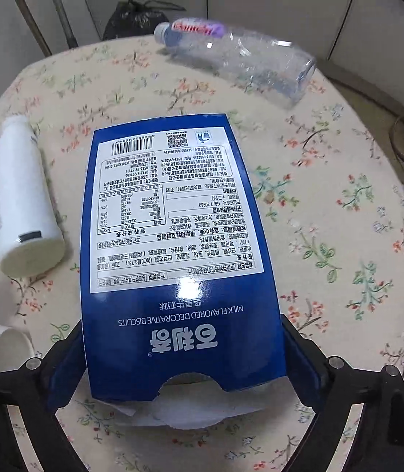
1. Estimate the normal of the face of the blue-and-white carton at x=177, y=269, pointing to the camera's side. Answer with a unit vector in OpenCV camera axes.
x=0.06, y=-0.35, z=-0.93
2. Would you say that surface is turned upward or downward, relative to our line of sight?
upward
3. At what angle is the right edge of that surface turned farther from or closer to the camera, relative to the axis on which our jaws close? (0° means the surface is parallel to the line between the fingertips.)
1° closer to the camera
